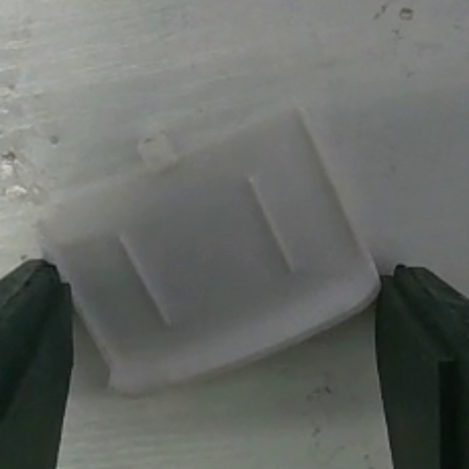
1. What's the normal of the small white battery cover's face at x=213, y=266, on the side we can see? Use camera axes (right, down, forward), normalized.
(-0.01, 0.37, -0.93)
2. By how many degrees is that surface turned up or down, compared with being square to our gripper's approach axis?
33 degrees up
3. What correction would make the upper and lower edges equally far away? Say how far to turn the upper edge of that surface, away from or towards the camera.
turn it 24 degrees away from the camera
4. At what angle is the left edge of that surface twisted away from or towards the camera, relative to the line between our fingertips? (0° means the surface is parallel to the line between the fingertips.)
0 degrees
